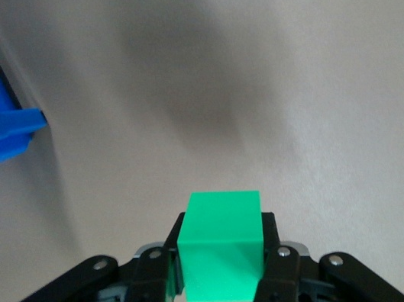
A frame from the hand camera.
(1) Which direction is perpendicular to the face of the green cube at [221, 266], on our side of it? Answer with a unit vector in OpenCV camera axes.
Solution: (-0.15, 0.33, -0.93)
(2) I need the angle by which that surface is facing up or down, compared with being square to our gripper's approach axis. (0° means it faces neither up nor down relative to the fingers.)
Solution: 7° down
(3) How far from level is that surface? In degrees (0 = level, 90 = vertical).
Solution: 8°
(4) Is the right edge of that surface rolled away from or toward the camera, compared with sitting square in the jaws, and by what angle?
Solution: 1° toward the camera
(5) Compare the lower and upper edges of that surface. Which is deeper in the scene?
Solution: The lower edge
